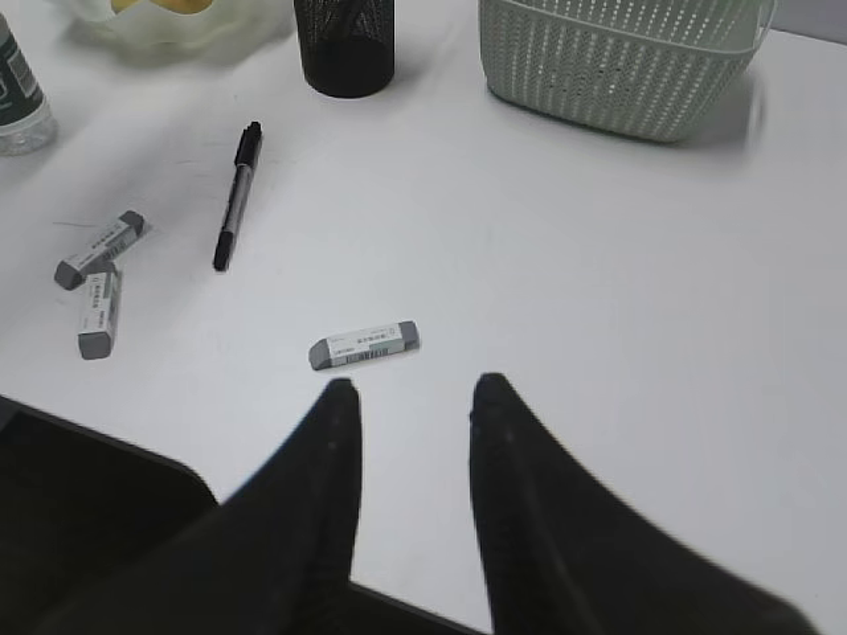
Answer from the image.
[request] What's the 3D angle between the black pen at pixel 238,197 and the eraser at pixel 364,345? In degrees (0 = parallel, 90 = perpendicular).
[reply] 72°
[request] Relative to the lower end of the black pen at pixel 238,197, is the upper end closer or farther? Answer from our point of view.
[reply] farther
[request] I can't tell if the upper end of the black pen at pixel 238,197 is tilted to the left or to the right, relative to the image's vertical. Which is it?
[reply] right
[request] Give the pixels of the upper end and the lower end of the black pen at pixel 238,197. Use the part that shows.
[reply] 257,122 and 219,271
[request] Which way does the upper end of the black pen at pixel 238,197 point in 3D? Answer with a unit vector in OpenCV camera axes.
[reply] [0.02, -0.84, 0.54]
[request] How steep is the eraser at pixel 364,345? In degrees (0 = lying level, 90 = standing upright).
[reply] 0°
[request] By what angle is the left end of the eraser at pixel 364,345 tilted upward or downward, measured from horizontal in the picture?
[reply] 13° down
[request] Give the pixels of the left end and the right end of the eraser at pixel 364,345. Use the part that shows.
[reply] 309,358 and 418,333
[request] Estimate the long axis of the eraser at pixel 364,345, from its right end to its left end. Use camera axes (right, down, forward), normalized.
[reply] [-0.96, 0.22, -0.19]
